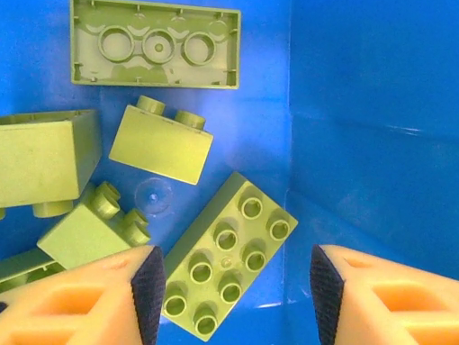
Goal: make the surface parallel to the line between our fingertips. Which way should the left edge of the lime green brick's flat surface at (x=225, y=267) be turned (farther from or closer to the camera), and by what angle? turn it farther from the camera by 16 deg
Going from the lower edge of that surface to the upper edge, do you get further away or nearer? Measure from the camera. nearer
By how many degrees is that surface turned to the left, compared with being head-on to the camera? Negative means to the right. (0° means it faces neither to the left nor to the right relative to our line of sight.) -17
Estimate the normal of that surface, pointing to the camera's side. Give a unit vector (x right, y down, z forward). (0.26, 0.22, -0.94)
